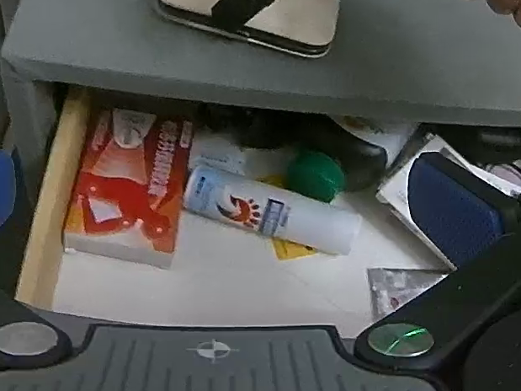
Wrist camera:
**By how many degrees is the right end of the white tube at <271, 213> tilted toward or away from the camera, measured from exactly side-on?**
away from the camera by 2 degrees

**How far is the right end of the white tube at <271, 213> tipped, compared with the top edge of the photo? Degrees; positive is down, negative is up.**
18

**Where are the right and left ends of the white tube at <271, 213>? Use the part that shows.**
<354, 239> and <188, 184>

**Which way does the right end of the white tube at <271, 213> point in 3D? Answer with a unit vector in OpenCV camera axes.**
[0.95, 0.33, 0.00]

